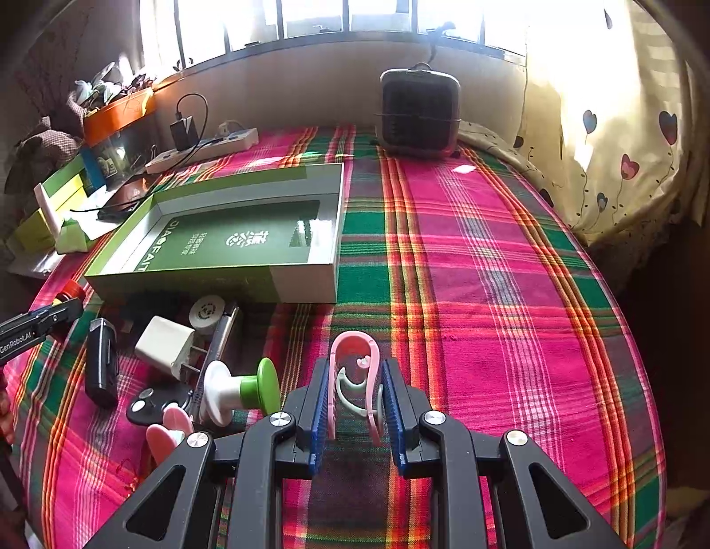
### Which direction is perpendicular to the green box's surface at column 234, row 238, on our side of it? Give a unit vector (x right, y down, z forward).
[-0.02, -0.69, -0.72]

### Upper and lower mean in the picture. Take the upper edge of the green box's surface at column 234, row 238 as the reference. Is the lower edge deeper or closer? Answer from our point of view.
closer

